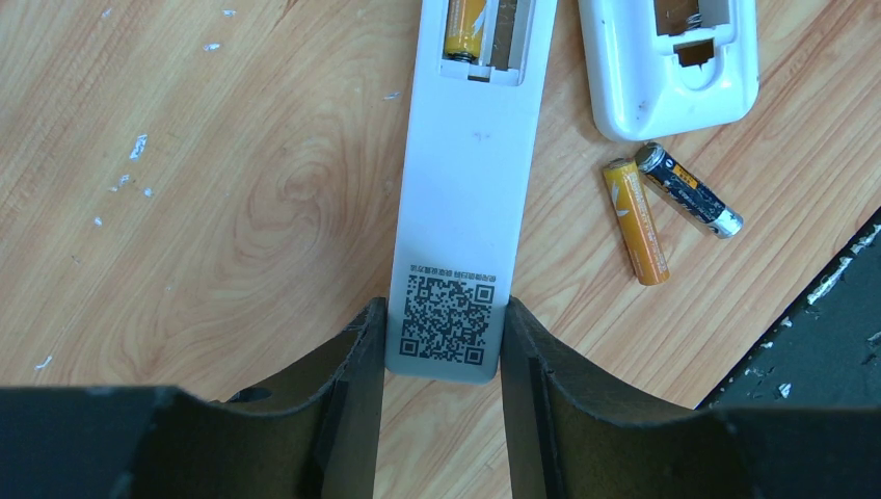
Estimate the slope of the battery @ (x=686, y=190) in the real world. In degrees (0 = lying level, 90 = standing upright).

2°

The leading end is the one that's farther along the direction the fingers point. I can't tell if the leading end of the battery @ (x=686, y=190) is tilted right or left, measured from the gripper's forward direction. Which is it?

left

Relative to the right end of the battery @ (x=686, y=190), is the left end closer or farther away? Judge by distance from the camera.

closer

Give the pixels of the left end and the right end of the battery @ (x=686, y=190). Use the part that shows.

(x=639, y=150) and (x=736, y=233)

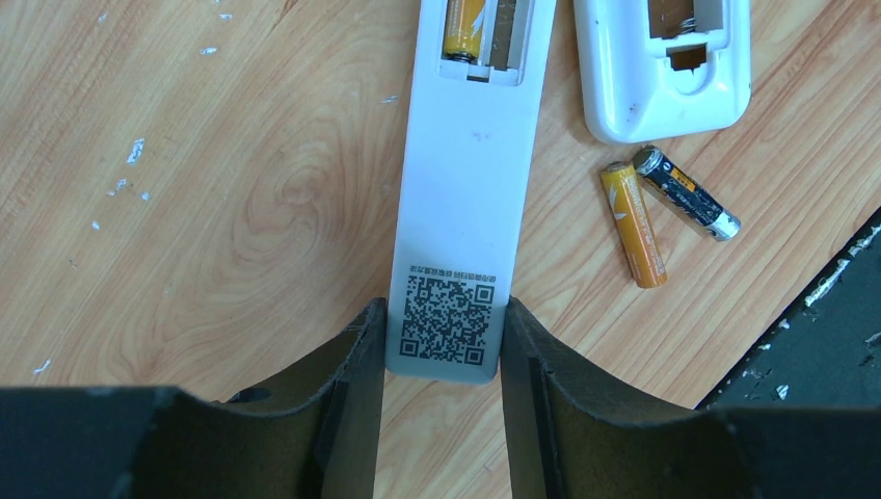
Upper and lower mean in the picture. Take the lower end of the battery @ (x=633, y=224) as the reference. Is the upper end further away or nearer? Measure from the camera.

nearer

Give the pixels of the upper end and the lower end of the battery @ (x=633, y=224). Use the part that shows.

(x=614, y=162) and (x=653, y=287)

